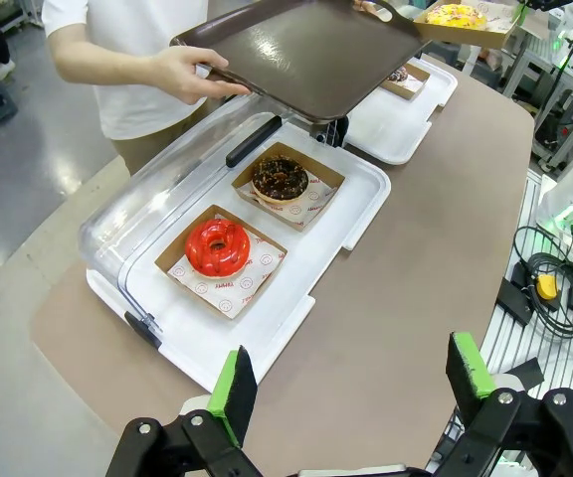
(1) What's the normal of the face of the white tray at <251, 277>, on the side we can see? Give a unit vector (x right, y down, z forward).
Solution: (0.06, -0.51, -0.86)
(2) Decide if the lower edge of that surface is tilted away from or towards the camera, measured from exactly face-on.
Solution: towards the camera
